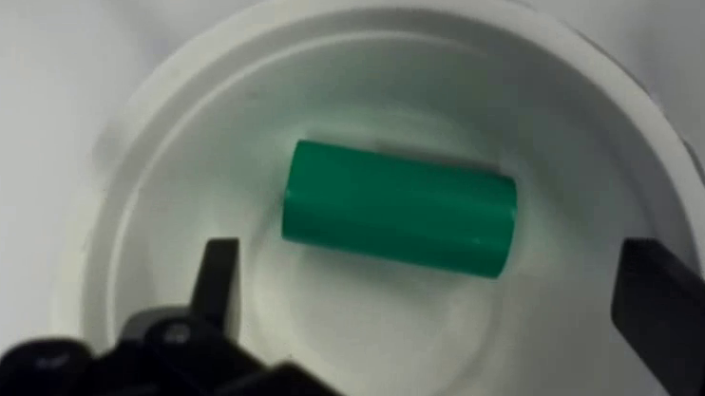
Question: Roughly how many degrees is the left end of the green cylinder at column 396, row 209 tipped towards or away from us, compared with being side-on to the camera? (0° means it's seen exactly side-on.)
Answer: towards by 4 degrees

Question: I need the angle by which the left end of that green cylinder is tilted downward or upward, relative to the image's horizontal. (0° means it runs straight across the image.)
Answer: up by 11 degrees

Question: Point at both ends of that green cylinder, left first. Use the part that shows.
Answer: column 285, row 187 and column 513, row 232

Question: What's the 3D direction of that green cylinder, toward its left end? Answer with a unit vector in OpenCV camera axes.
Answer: [-0.98, -0.20, -0.01]

